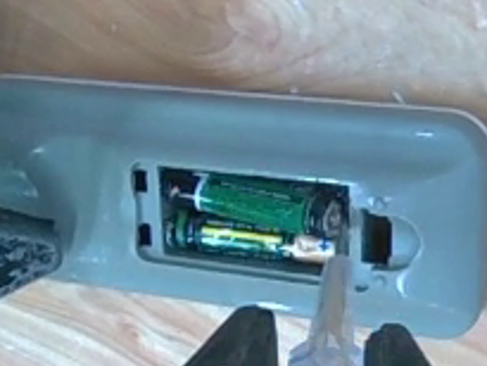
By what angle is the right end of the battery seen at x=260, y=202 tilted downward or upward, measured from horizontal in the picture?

downward by 9°

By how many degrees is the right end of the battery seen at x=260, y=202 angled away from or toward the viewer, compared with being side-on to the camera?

toward the viewer by 23°

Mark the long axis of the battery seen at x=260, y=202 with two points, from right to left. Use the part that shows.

x=346, y=215 and x=172, y=188

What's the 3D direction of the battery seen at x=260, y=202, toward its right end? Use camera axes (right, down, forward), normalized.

(0.90, 0.13, -0.40)

